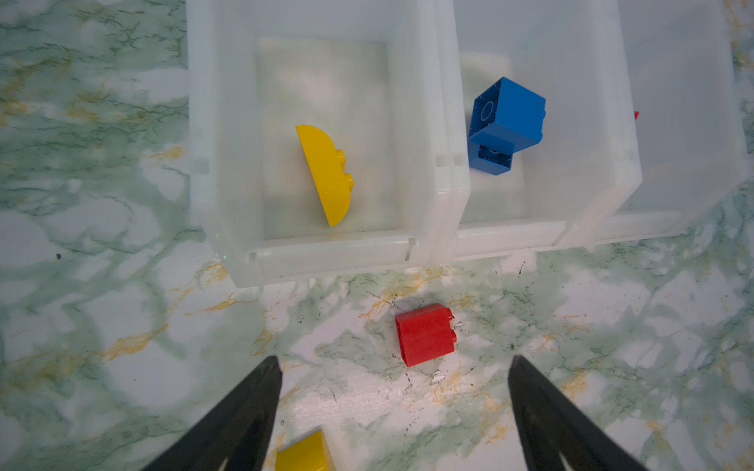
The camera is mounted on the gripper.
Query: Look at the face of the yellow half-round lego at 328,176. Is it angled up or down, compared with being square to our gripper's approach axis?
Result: Up.
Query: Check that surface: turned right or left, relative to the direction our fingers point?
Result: Right.
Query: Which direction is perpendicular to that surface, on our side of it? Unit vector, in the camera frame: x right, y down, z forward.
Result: x=0.16, y=-0.01, z=-0.99
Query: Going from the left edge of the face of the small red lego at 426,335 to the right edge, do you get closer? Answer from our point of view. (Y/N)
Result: N
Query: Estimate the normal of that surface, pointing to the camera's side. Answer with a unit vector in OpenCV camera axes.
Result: x=0.16, y=-0.04, z=-0.99
